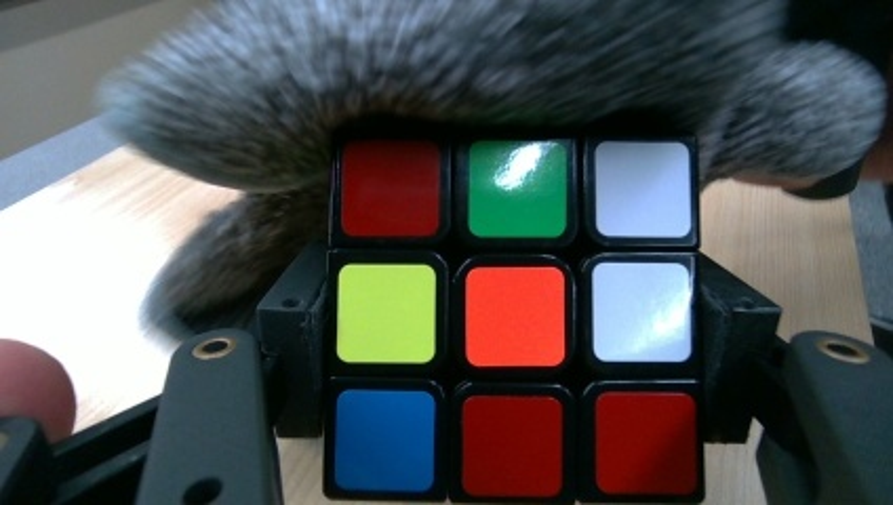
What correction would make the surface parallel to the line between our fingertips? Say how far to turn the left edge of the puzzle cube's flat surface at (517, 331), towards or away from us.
Turn it 3° towards us
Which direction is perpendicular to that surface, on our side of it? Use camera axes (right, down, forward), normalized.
[-0.05, -0.06, -1.00]
